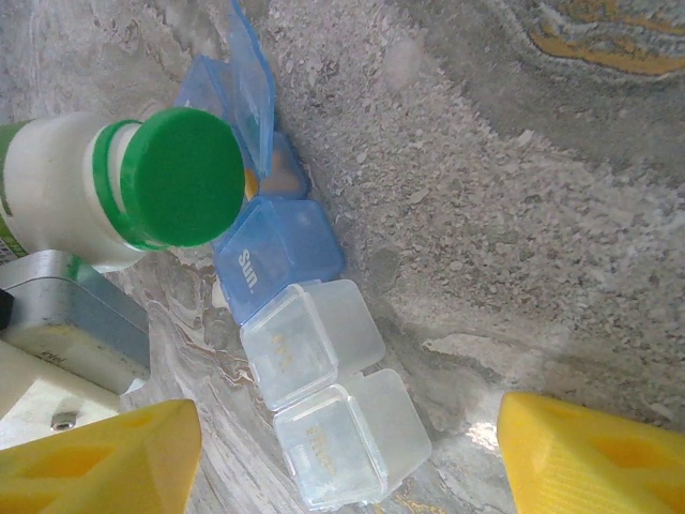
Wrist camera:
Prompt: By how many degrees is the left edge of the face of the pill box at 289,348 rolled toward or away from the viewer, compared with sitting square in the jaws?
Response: away by 41°

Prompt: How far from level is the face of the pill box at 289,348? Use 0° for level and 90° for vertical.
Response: 5°

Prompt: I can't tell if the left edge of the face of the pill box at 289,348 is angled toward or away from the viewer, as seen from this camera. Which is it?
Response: away

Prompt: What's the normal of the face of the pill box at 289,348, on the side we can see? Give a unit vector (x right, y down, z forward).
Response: [-0.66, 0.06, -0.75]

